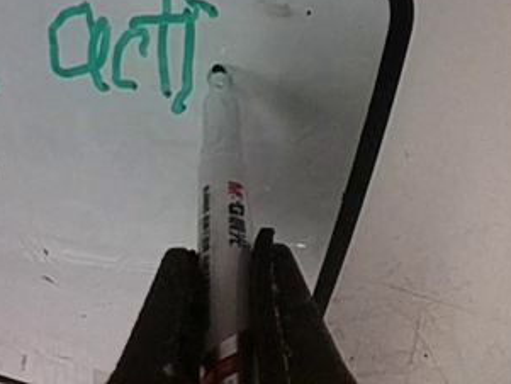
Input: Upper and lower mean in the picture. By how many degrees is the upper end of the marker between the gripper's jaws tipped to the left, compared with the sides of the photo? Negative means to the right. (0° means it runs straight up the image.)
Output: 2
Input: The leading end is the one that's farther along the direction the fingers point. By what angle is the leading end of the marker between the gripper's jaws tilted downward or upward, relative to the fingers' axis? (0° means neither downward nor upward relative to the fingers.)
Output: 6 deg down
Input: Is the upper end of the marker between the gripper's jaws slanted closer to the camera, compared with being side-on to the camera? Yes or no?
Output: No
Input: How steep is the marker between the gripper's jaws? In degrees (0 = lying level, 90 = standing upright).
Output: 28 deg
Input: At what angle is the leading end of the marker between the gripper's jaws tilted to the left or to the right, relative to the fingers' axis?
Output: 1 deg left
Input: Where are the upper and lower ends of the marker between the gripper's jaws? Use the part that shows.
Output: (219, 65) and (230, 383)
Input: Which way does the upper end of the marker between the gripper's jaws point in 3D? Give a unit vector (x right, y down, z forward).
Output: x=-0.07, y=-0.66, z=0.75
